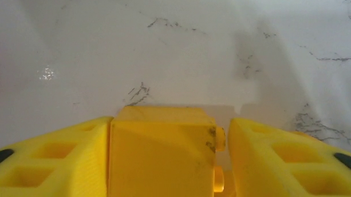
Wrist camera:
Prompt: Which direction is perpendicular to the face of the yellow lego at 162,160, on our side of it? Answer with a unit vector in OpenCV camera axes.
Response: x=0.07, y=0.10, z=-0.99

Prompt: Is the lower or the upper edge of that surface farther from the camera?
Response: Lower.

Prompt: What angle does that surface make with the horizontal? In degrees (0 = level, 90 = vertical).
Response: 3°.

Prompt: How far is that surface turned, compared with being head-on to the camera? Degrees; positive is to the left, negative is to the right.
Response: -1

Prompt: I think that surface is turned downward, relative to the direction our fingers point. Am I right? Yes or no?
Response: No.

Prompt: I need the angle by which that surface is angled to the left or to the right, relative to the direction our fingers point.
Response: 5° right.

